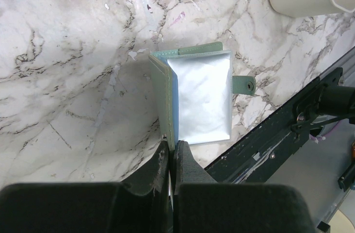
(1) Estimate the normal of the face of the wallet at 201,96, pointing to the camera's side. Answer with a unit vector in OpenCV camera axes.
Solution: x=0.24, y=0.32, z=-0.92
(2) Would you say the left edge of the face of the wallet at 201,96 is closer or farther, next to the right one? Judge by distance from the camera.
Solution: Closer.
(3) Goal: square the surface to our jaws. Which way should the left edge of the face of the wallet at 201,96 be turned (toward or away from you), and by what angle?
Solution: Turn it 16 degrees away from me.
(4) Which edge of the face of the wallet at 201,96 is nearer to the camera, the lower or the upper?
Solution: The upper edge.
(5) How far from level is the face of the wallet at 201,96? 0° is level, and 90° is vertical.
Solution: 20 degrees.
